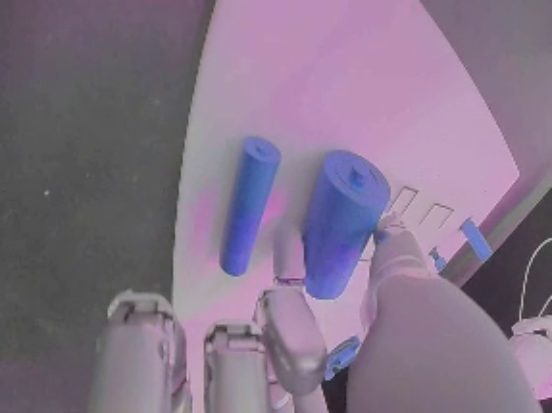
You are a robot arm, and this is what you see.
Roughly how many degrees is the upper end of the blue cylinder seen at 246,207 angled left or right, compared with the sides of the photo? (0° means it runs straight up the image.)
right by 13 degrees
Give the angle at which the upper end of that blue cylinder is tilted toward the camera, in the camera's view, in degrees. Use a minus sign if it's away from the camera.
36
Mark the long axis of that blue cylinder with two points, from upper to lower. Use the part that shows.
263,140 and 232,275
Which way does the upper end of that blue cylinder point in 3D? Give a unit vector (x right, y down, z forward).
[0.30, -0.79, -0.54]
